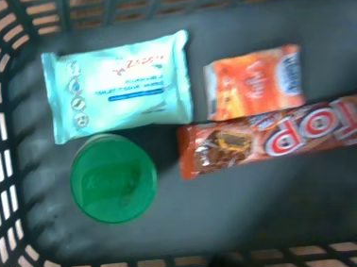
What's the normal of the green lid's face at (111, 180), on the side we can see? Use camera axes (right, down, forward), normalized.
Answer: (0.29, 0.05, -0.96)
